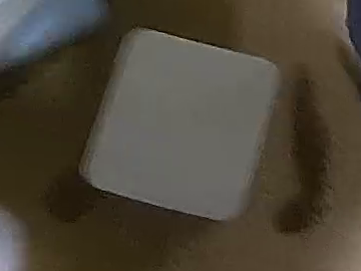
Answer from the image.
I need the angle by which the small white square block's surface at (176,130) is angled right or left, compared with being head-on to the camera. Right by 2 degrees
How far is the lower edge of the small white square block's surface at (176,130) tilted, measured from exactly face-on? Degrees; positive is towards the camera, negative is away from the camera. 3
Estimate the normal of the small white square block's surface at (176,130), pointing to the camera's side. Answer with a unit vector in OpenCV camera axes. [0.05, -0.04, -1.00]
